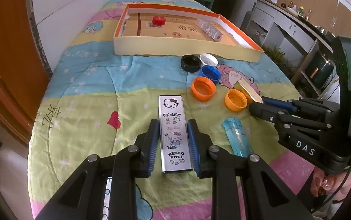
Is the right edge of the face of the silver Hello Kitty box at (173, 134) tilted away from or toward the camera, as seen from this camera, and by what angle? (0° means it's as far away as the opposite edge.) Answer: 7 degrees away from the camera
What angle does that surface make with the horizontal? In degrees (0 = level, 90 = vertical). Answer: 6 degrees
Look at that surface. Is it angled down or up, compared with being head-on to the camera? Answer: up
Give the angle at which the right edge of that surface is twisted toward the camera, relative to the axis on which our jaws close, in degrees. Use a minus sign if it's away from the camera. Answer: -6
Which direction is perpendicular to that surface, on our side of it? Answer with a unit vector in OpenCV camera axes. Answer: (0.12, -0.47, -0.87)
